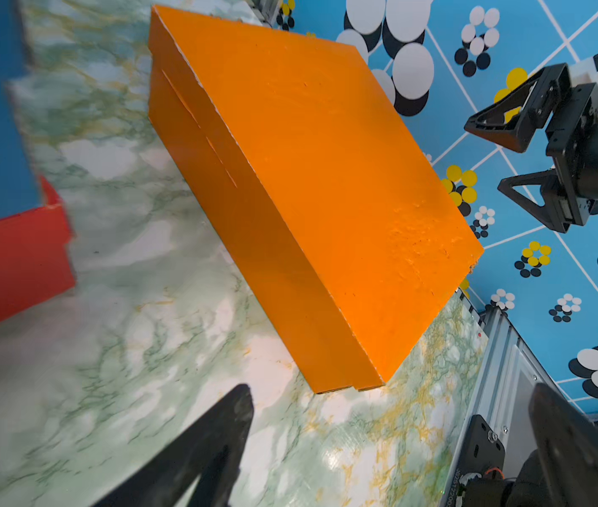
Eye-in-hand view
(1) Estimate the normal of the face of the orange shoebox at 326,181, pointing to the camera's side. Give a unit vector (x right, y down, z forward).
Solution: x=0.40, y=-0.39, z=-0.83
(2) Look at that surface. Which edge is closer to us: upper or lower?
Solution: Lower
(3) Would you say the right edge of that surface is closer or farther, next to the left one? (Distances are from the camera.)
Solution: Farther
